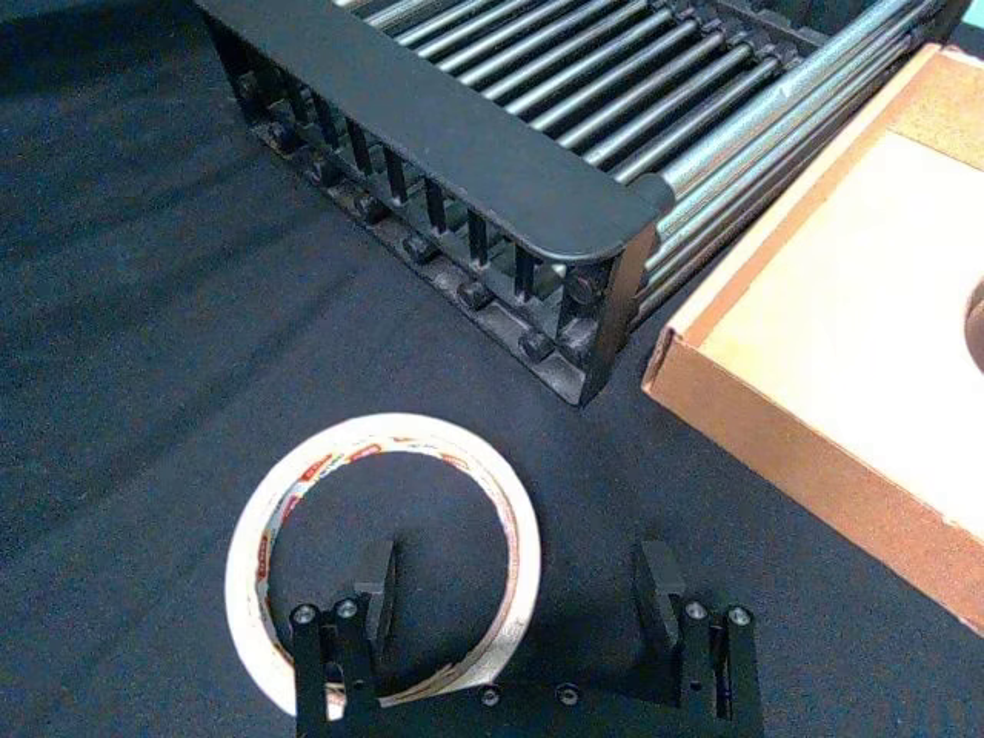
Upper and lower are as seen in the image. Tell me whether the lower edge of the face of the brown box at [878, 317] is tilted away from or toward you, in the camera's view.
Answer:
Toward me.
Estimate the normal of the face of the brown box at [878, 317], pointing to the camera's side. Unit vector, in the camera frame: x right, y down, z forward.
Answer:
x=-0.02, y=-0.52, z=-0.85
